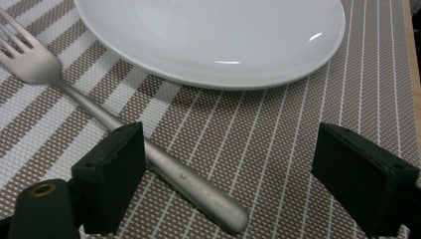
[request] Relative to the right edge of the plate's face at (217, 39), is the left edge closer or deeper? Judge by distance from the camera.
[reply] Closer
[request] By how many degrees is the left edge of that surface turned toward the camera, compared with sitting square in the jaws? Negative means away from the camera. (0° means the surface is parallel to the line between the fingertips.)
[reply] 6
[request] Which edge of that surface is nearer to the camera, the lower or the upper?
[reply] Lower
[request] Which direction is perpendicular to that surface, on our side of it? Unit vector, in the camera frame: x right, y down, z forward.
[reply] [0.11, -0.52, -0.85]
